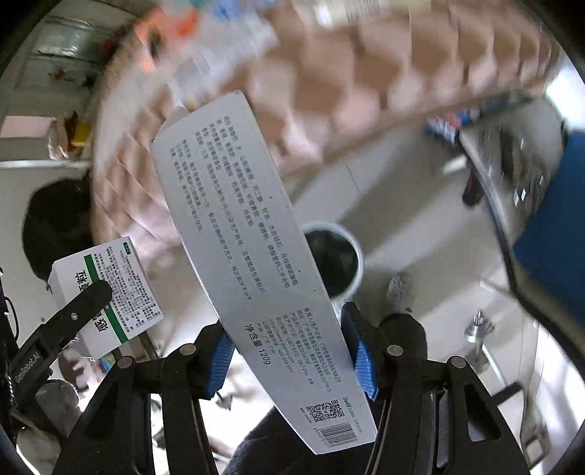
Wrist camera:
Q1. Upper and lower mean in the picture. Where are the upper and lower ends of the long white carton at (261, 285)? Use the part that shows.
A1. (189, 107) and (351, 452)

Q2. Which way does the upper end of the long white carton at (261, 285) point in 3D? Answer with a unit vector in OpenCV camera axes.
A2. [-0.38, -0.92, -0.10]

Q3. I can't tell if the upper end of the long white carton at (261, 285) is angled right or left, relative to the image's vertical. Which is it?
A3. left

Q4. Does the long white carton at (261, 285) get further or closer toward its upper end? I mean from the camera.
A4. closer

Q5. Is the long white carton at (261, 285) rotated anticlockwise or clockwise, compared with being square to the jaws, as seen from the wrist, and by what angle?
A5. anticlockwise by 23 degrees

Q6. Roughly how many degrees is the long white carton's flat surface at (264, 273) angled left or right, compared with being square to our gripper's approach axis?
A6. left by 2 degrees

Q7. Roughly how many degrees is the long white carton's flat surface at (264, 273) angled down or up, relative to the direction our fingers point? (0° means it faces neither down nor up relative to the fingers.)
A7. up by 6 degrees

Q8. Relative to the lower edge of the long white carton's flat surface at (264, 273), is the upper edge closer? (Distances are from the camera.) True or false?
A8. true

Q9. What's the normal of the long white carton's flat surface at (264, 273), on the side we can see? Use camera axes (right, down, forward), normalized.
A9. [-0.02, 0.11, -0.99]

